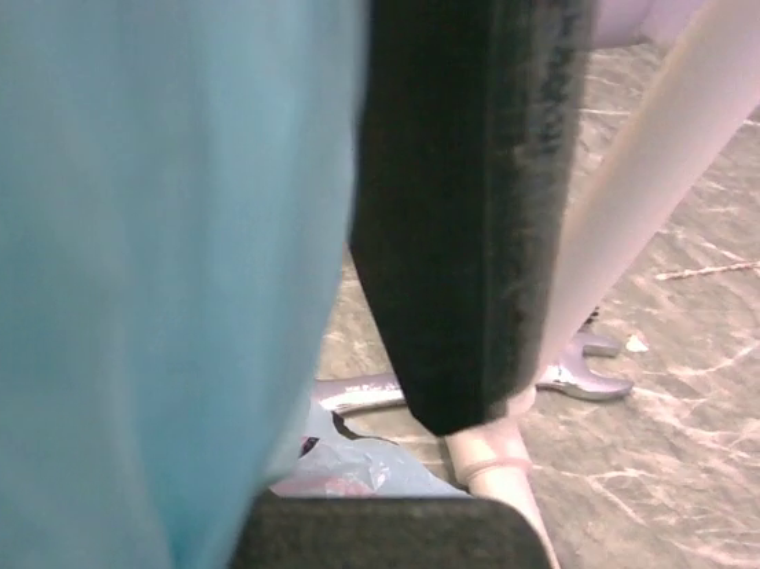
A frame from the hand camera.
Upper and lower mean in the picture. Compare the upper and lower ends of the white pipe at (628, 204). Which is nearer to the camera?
the upper end
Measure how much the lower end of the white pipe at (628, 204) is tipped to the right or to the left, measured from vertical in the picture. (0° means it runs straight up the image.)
31 degrees to the left
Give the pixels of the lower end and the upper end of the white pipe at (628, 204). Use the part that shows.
(534, 362) and (754, 0)
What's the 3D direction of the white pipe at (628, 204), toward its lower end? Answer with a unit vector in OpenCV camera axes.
x=-0.15, y=0.70, z=0.70
